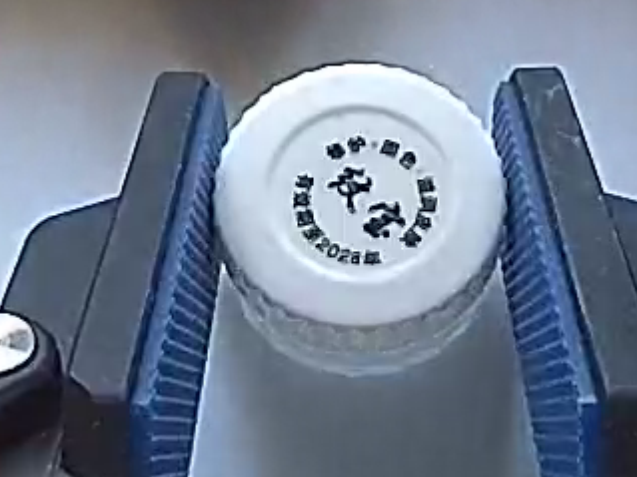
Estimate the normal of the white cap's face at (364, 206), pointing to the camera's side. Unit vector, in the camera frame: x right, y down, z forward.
[-0.10, -0.31, -0.95]
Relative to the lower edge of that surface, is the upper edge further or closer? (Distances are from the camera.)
Further
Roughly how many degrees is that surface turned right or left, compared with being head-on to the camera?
4° left
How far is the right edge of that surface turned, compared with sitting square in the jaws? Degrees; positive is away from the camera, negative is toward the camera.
-5
